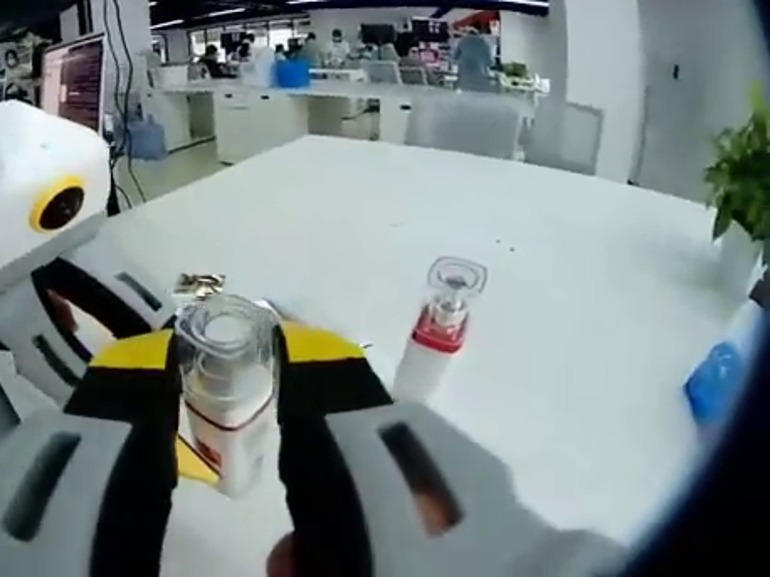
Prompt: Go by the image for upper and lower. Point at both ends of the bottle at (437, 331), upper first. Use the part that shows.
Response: (462, 259) and (405, 401)

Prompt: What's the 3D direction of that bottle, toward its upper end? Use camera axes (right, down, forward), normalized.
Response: x=0.26, y=-0.91, z=-0.33

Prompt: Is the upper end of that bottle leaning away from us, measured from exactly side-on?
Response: no

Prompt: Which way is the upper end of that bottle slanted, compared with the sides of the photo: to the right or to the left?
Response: right

